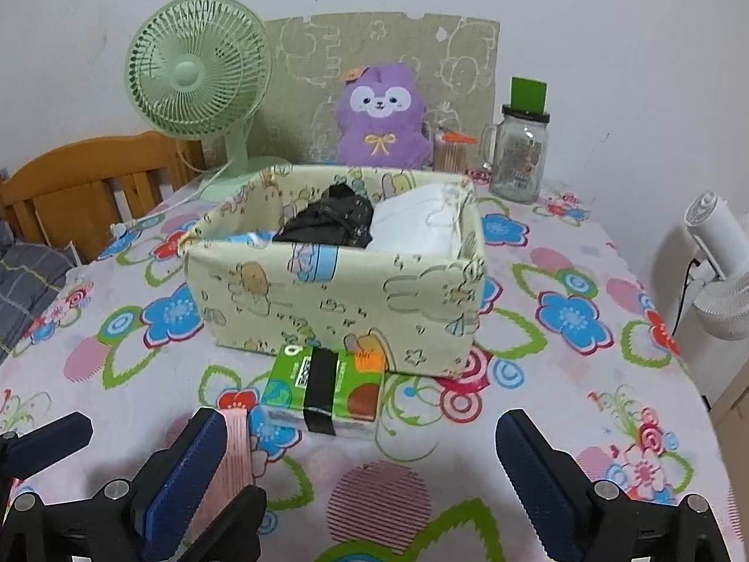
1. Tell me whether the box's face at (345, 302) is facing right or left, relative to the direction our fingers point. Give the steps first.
Normal (right, down, forward): (-0.14, 0.60, -0.79)
Fingers: (-0.04, -0.17, 0.98)
Result: left
